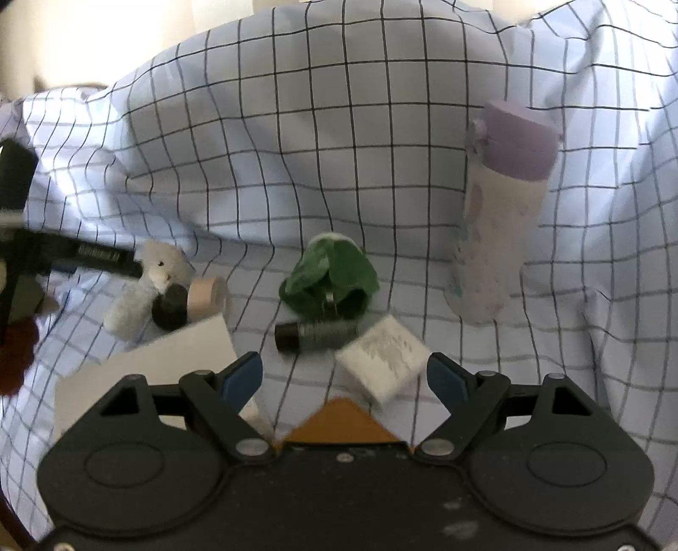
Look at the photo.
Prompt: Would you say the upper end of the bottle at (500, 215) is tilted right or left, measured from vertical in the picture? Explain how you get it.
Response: Ends: upper (518, 104); lower (470, 324)
Result: right

